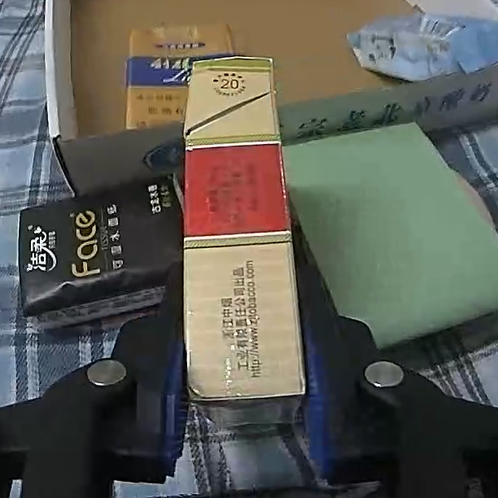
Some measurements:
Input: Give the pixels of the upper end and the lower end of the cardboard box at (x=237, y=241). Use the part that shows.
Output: (x=227, y=57) and (x=248, y=424)
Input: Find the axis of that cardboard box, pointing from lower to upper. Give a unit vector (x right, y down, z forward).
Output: x=-0.06, y=-0.89, z=0.44
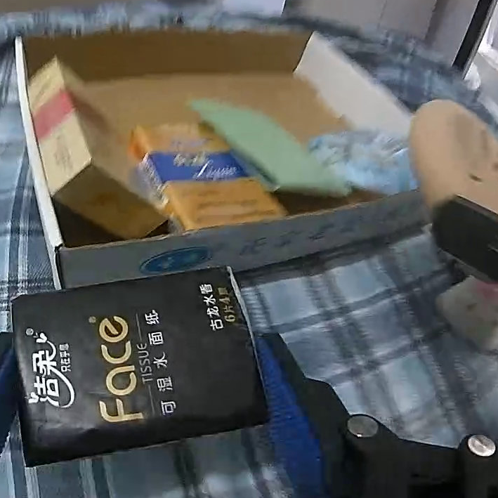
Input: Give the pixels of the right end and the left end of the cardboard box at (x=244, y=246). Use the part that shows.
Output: (x=427, y=219) and (x=59, y=269)
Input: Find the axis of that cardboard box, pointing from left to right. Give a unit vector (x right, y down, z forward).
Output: x=0.83, y=-0.11, z=0.55
